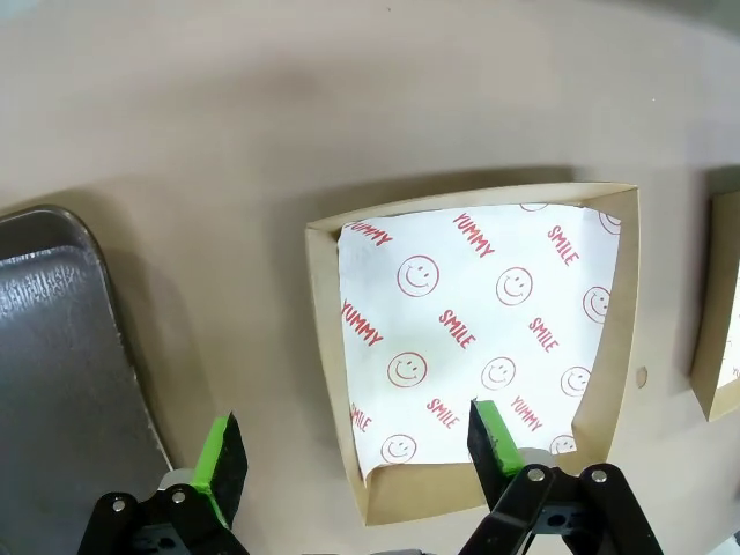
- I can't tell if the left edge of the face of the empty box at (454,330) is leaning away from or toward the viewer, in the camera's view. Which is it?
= toward
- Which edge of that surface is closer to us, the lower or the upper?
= upper
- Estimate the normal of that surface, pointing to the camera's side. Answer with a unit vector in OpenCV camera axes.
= (0.10, 0.26, -0.96)
